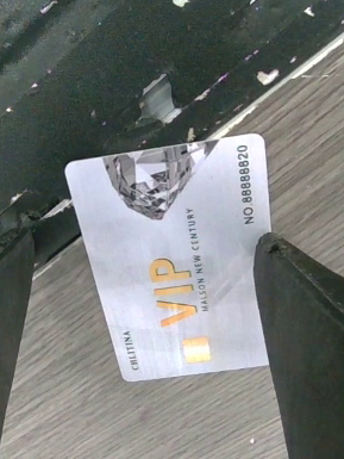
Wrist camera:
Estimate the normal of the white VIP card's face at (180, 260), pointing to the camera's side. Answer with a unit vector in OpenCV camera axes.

x=0.03, y=0.55, z=-0.84

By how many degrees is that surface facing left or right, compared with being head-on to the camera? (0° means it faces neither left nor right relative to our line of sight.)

right by 3 deg

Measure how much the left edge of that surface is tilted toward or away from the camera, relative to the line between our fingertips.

0 deg

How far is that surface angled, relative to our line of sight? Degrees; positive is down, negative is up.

36

